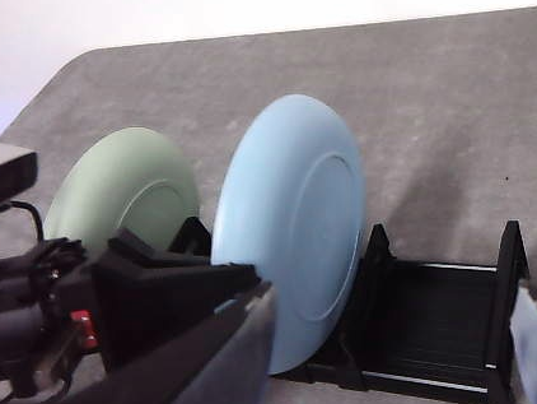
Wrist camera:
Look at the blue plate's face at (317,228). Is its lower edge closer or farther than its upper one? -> Farther.
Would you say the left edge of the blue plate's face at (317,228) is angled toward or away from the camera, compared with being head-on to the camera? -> Toward.
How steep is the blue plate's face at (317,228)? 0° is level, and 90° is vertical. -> 86°.
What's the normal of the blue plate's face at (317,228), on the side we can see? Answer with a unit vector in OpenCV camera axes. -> x=0.84, y=0.10, z=-0.54
